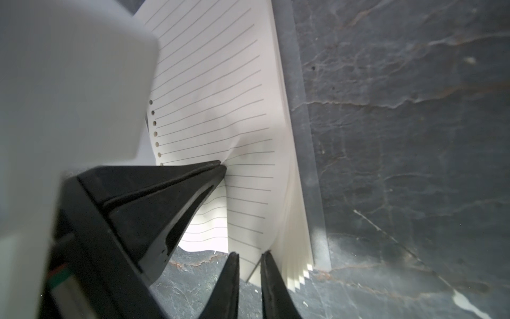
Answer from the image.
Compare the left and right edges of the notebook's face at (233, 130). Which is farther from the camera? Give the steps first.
Normal (right, down, forward): x=-0.48, y=0.17, z=-0.86
Result: the left edge
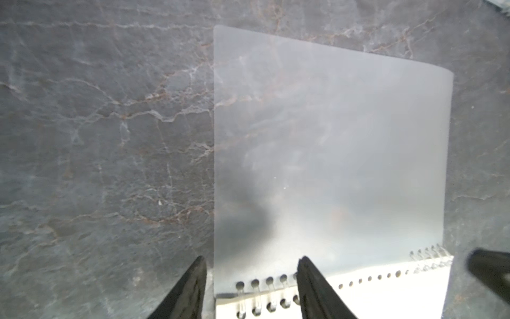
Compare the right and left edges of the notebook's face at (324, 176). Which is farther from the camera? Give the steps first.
Normal (right, down, forward): x=0.28, y=0.05, z=-0.96
Result: the right edge
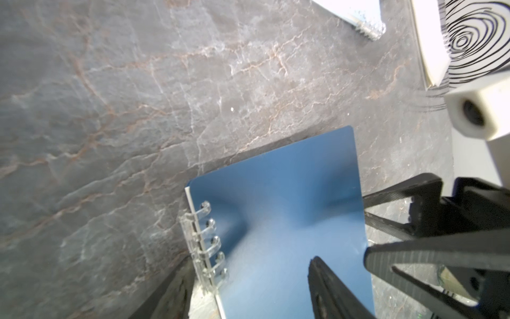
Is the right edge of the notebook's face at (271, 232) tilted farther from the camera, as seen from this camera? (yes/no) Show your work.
Normal (right, down, forward): x=0.52, y=-0.02, z=-0.85
Result: yes
